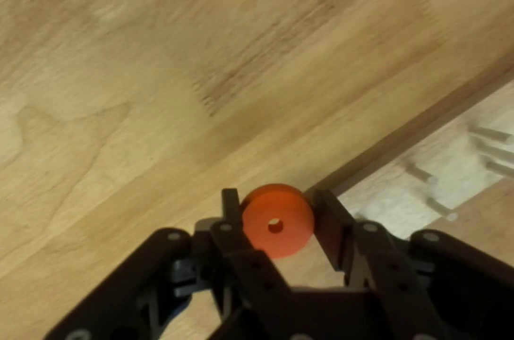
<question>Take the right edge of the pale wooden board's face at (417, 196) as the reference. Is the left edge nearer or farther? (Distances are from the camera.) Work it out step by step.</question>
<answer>Normal (right, down, forward): (0.15, 0.37, -0.92)
Result: nearer</answer>
